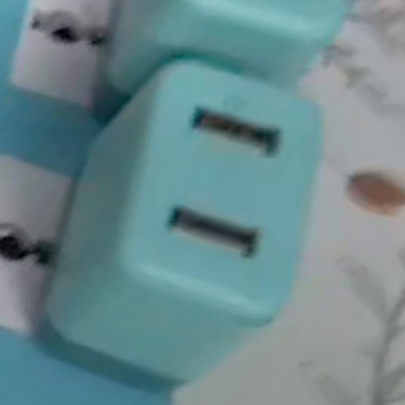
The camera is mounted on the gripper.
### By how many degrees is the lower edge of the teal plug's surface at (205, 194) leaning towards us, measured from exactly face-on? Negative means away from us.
24

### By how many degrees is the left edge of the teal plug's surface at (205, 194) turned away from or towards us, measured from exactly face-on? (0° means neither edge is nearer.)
24 degrees towards

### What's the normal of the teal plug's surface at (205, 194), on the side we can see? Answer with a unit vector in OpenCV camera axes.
(0.37, -0.38, -0.85)

